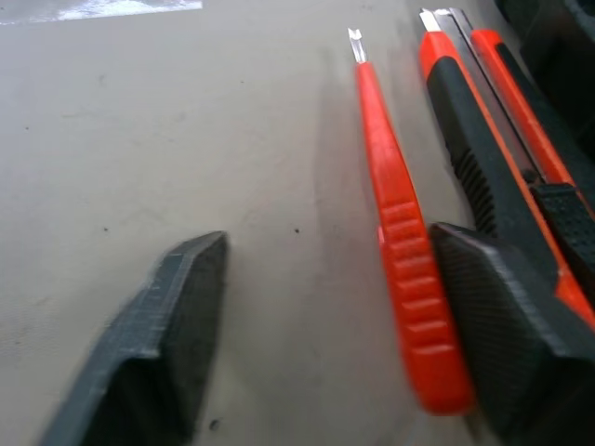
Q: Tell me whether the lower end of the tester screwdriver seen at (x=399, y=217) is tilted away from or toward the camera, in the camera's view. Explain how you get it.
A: Ends: lower (x=444, y=415); upper (x=354, y=28)
Axis, upper to lower (right, down, forward): x=0.06, y=0.87, z=-0.50
Result: Toward
